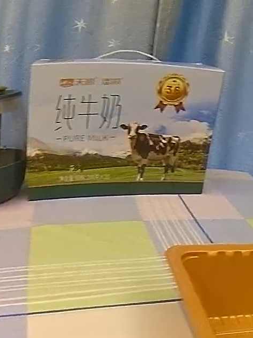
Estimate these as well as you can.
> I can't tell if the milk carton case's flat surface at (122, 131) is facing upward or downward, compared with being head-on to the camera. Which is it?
Down
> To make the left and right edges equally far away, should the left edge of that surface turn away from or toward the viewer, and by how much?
Turn it 6 deg away from the viewer
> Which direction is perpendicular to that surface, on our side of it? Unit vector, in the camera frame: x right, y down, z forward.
[0.13, 0.27, -0.95]
